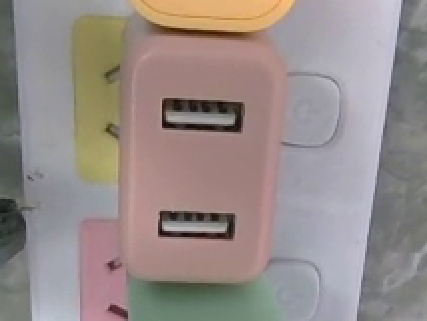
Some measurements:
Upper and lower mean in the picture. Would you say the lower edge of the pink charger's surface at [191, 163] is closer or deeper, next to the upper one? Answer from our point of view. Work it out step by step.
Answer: Normal (right, down, forward): (0.05, 0.26, -0.96)
Result: Deeper.
